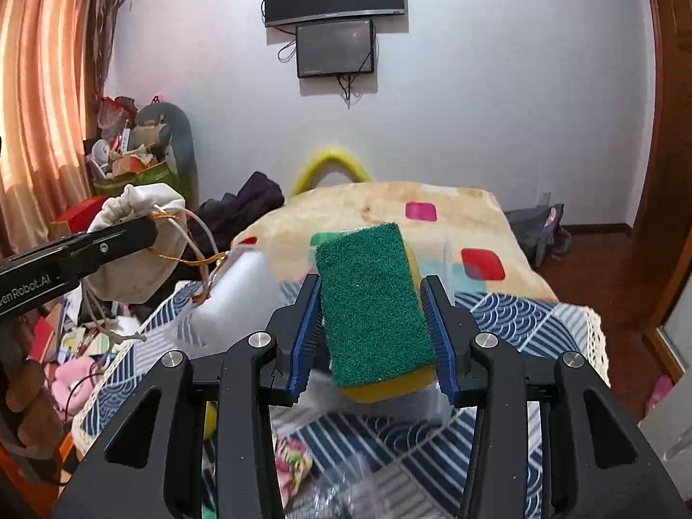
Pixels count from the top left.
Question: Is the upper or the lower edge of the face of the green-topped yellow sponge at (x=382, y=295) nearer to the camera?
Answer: Lower.

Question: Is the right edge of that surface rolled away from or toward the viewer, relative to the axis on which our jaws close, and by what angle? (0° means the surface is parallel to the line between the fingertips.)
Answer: Toward by 8 deg.

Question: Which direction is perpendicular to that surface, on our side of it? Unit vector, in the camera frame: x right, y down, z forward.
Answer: (-0.19, -0.46, -0.87)

